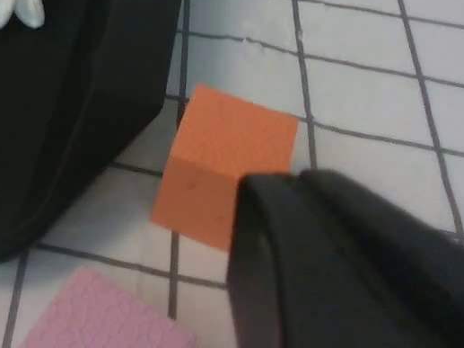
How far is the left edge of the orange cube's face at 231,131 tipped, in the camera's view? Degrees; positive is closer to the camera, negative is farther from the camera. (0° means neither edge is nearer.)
13
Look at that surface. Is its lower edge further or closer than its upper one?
Closer.
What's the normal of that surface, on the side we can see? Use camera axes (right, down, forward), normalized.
x=0.19, y=-0.57, z=-0.80
